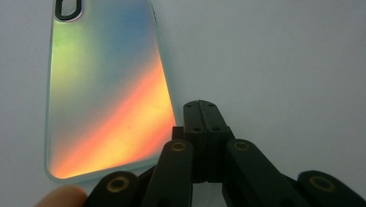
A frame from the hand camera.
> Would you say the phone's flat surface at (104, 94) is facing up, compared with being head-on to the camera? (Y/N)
Y
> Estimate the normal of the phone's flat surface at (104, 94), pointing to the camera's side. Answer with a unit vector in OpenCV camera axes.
[-0.02, -0.37, -0.93]
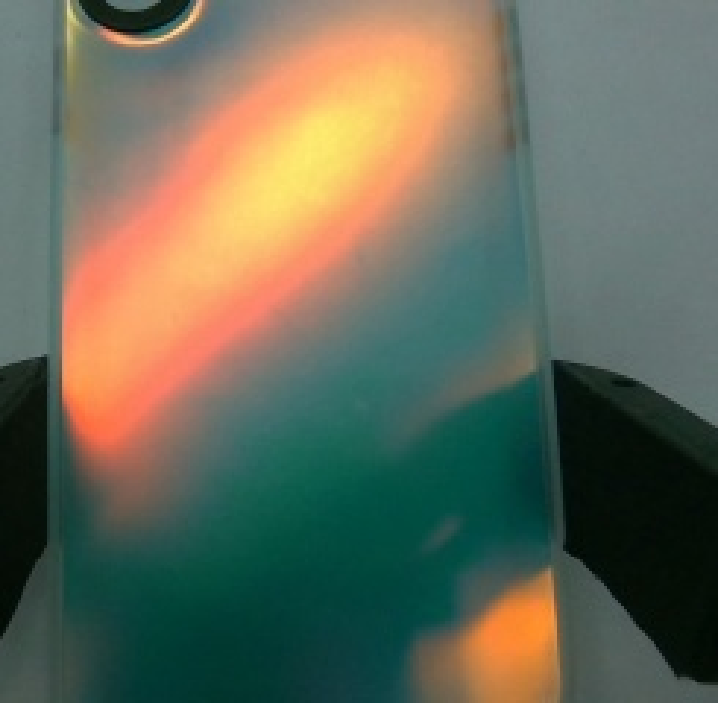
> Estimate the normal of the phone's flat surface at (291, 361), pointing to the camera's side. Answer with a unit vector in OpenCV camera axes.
[0.20, -0.14, -0.97]
